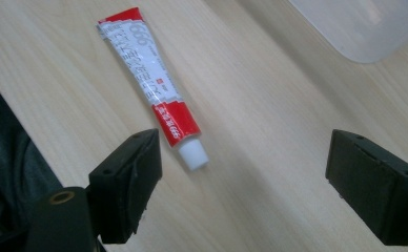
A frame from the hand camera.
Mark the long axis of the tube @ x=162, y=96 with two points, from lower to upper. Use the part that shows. x=201, y=167 and x=117, y=13
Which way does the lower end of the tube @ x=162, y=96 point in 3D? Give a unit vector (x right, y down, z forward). [0.48, 0.85, -0.23]
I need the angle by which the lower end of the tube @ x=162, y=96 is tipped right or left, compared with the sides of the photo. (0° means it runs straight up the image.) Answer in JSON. {"direction": "right", "degrees": 29}
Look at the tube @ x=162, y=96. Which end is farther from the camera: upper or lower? the upper end
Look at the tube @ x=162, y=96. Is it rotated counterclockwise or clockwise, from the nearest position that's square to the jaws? counterclockwise
